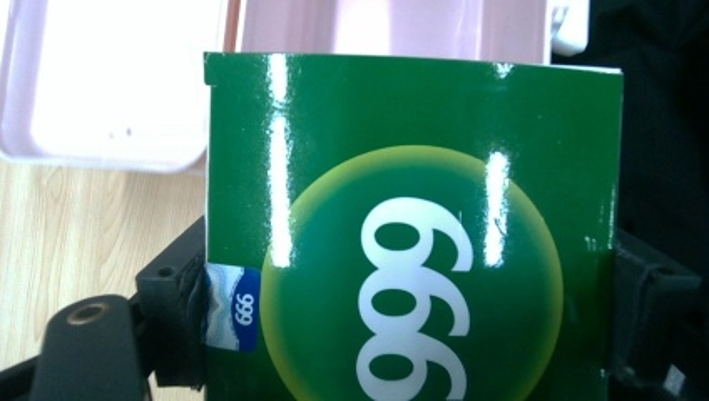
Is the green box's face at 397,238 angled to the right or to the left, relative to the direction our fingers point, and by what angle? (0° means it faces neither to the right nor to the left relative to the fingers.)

2 degrees to the left.

